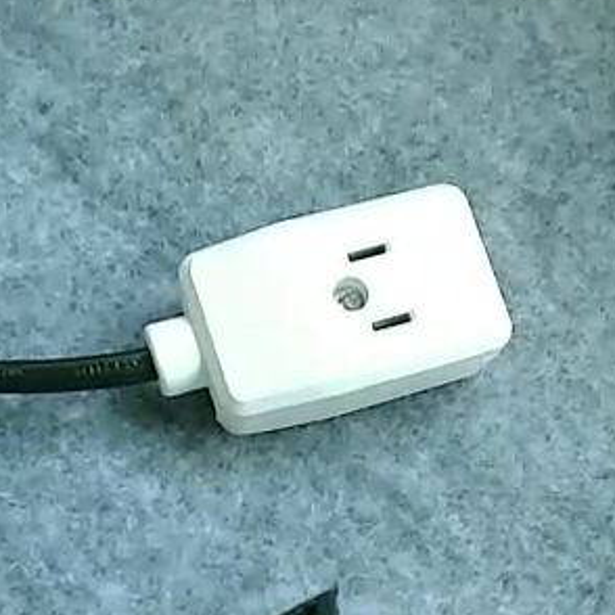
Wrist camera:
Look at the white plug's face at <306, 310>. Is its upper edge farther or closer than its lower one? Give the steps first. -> Normal (right, down, forward): x=0.09, y=-0.36, z=-0.93
Result: farther
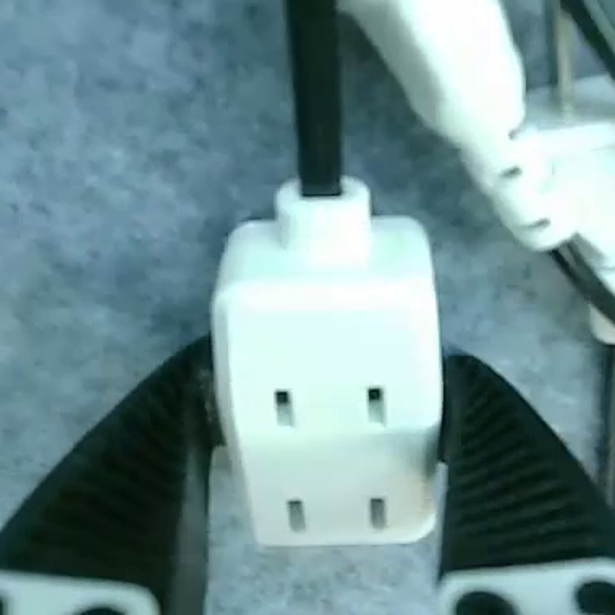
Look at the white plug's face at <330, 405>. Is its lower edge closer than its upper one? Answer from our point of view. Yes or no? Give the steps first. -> Normal (right, down, forward): x=0.00, y=0.59, z=-0.81
Result: no
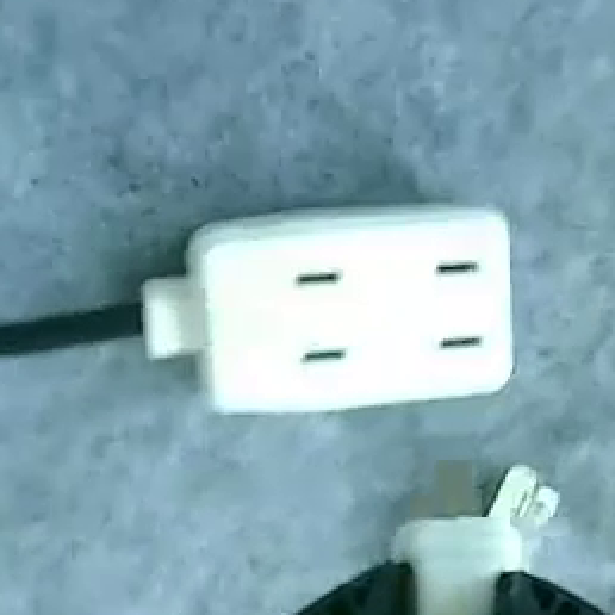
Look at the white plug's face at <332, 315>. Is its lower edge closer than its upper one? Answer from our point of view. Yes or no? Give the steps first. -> Normal (right, down, forward): x=0.16, y=0.22, z=-0.96
Result: no
